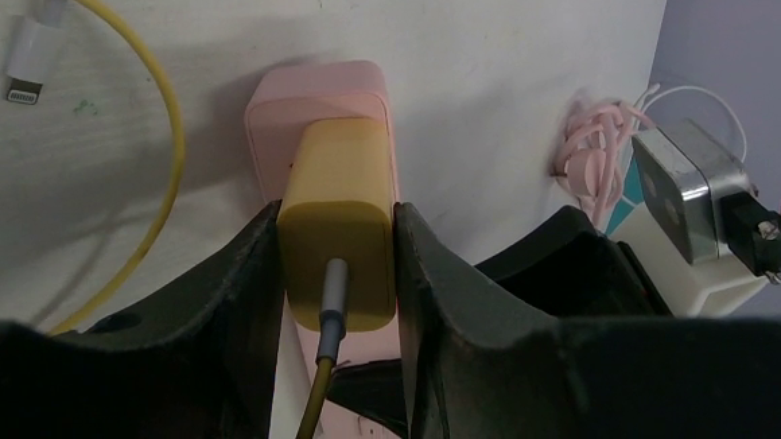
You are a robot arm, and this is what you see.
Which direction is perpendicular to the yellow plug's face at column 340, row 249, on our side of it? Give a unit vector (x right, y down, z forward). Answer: [-0.03, 0.55, -0.84]
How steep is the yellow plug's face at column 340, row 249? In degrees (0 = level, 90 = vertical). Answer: 51°
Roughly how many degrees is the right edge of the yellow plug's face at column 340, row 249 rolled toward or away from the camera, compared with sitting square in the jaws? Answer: 4° toward
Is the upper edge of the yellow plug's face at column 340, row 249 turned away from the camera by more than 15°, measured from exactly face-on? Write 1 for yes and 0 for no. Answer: 0
